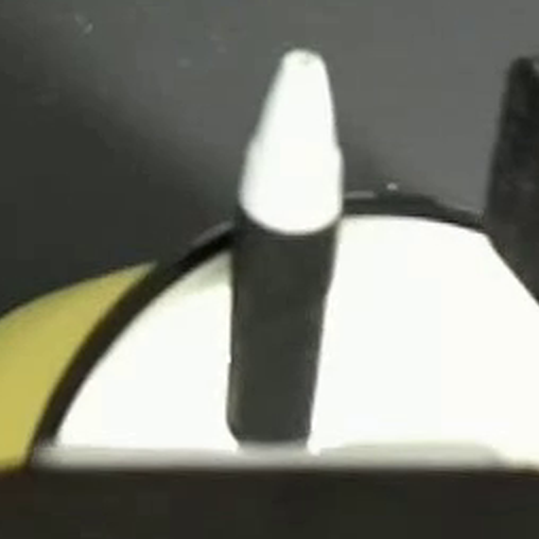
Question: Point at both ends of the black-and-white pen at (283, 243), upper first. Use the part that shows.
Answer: (302, 50) and (264, 444)

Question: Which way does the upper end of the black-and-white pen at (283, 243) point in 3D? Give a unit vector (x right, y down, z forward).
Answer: x=0.09, y=-0.77, z=-0.63

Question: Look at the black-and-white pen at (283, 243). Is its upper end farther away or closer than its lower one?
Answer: Closer

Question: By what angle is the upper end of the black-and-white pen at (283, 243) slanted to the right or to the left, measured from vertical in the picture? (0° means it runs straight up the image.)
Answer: 5° right

